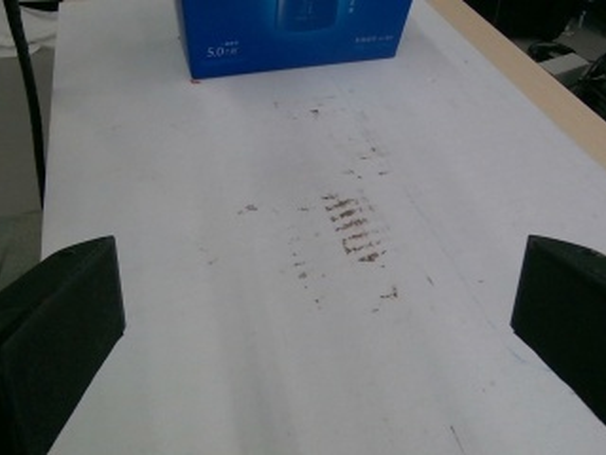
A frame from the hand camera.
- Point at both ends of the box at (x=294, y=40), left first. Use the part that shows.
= (x=182, y=46) and (x=409, y=34)
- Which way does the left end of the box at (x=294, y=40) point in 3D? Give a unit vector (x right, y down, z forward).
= [-0.95, 0.16, -0.28]
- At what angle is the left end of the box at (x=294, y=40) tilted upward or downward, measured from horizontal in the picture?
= Down by 3°
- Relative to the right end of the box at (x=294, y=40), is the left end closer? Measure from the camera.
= Yes
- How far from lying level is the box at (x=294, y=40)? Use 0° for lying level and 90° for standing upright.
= 2°
